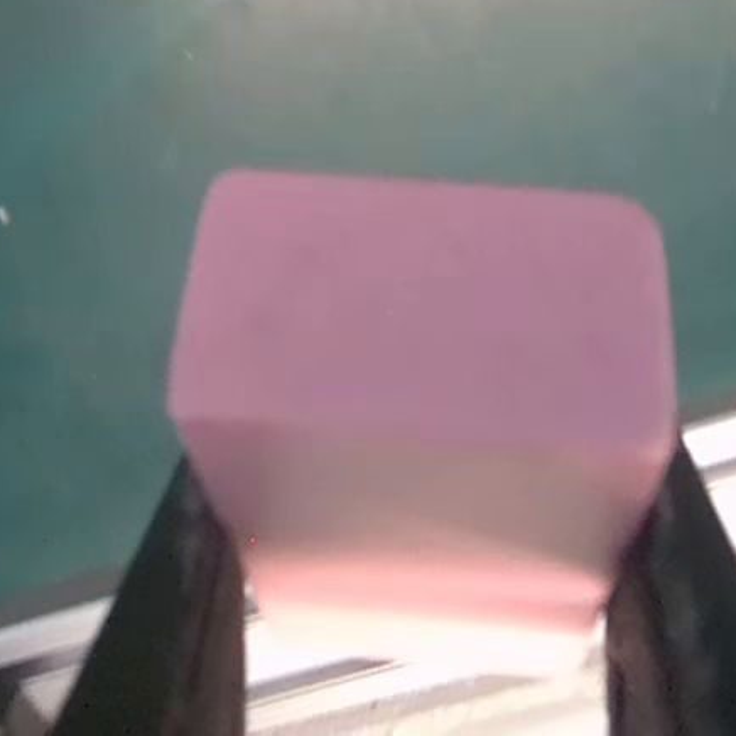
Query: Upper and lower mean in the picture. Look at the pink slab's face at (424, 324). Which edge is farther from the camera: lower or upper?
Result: Upper.
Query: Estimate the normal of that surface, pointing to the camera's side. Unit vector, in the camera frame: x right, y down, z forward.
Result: x=-0.03, y=-0.26, z=-0.96
